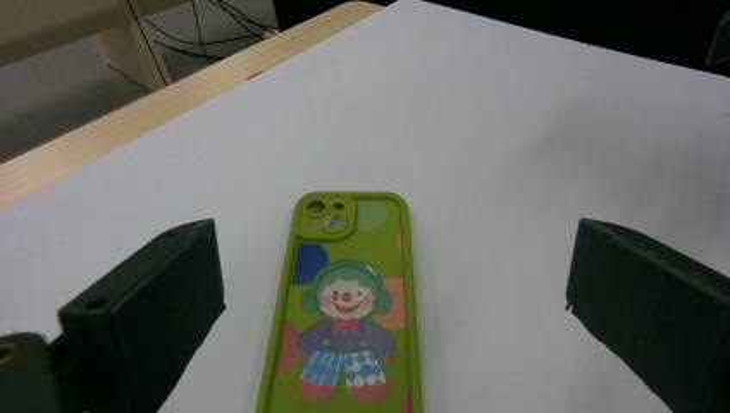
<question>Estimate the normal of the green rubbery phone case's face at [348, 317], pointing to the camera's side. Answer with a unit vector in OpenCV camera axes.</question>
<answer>[-0.01, -0.66, -0.75]</answer>
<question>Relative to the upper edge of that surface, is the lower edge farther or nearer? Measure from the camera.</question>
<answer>nearer</answer>
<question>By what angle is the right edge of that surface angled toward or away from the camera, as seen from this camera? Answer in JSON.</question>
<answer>{"direction": "toward", "degrees": 3}</answer>
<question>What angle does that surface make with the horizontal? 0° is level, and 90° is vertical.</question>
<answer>1 deg</answer>
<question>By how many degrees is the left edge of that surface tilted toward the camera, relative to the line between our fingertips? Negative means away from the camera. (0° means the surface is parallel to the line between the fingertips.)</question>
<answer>-1</answer>
